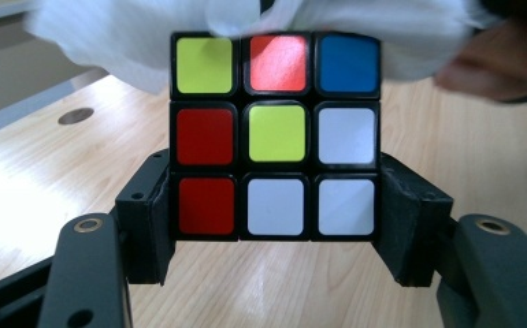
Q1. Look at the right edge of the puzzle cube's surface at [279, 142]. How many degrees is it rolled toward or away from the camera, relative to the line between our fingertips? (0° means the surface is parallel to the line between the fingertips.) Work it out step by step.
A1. Normal (right, down, forward): [0.06, 0.07, -1.00]
Line between the fingertips: [1.00, 0.00, 0.09]
Result: 2 degrees toward

